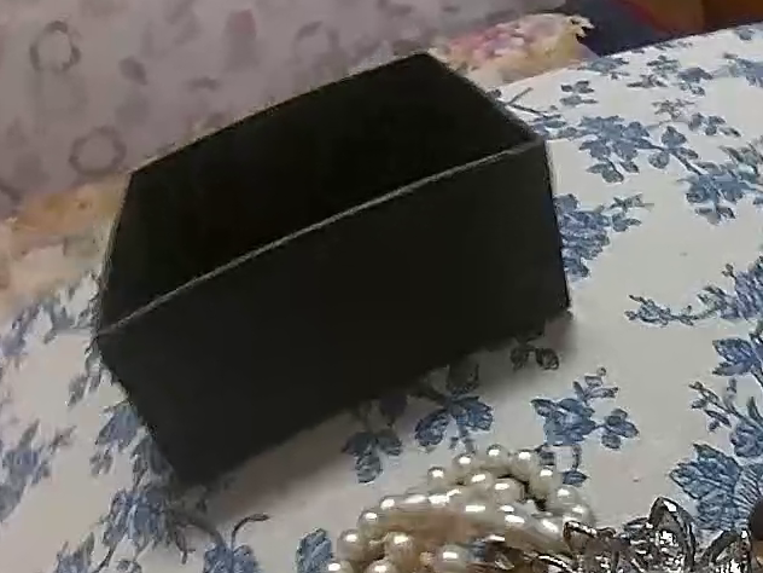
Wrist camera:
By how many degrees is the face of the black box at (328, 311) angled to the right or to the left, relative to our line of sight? 12° right
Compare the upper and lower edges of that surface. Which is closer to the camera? upper
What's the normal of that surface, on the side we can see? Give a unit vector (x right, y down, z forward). x=0.23, y=0.48, z=-0.85
